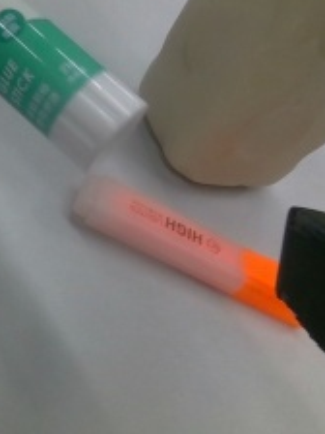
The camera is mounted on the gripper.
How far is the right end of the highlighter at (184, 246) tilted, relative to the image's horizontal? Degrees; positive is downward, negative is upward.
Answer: 28
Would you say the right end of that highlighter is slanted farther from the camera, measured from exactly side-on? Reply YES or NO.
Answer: YES
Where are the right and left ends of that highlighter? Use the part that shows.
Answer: (307, 312) and (78, 190)
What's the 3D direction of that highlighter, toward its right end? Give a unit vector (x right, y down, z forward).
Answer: x=0.84, y=0.46, z=0.30
